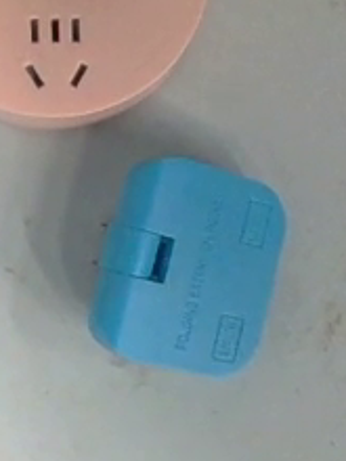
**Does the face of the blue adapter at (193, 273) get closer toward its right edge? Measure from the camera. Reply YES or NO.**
NO

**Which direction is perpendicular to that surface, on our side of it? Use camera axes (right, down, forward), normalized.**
x=0.39, y=0.03, z=-0.92

